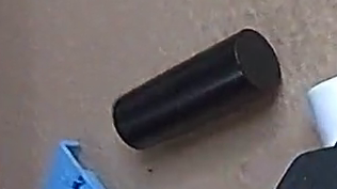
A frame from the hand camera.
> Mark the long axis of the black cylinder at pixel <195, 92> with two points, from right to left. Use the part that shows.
<276, 53> and <116, 131>
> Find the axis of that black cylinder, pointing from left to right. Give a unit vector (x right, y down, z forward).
x=0.66, y=-0.33, z=-0.68
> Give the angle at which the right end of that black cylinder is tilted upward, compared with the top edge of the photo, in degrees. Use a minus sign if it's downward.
26
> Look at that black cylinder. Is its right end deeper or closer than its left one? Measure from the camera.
closer
